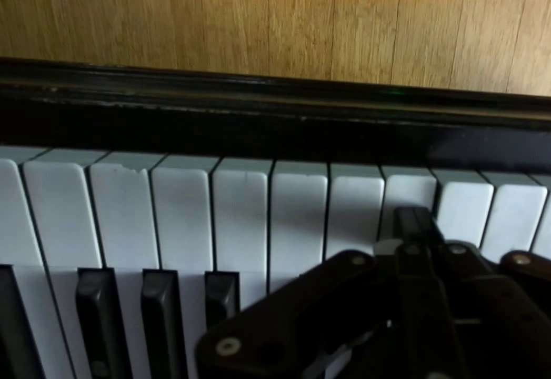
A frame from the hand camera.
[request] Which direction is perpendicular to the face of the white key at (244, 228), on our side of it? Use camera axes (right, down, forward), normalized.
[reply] x=-0.09, y=0.38, z=-0.92
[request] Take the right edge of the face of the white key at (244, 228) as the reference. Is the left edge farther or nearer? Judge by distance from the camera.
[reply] Farther
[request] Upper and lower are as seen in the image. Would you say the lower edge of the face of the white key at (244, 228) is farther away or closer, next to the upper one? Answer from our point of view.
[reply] Farther away
